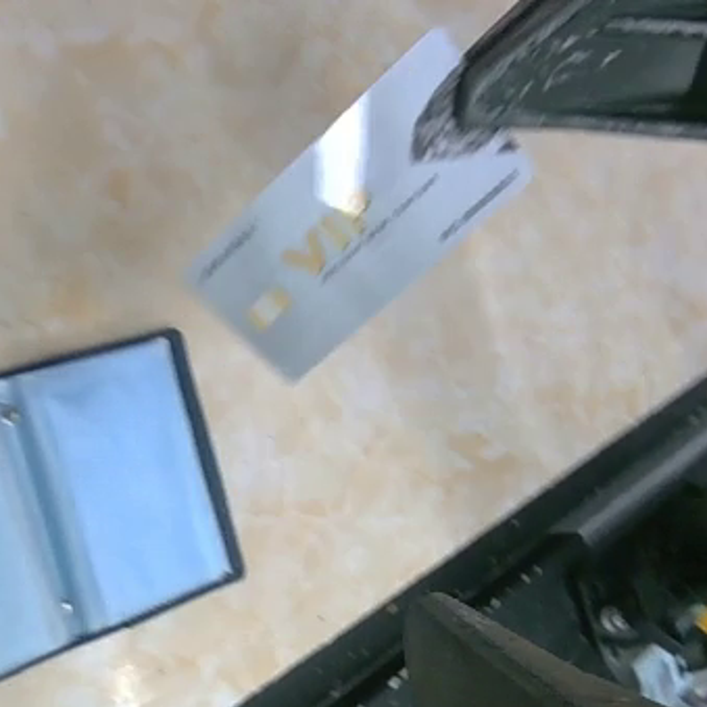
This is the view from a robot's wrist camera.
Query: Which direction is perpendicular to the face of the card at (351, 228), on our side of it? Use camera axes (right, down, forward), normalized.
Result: [0.26, 0.42, -0.87]
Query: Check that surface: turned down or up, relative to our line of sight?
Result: down
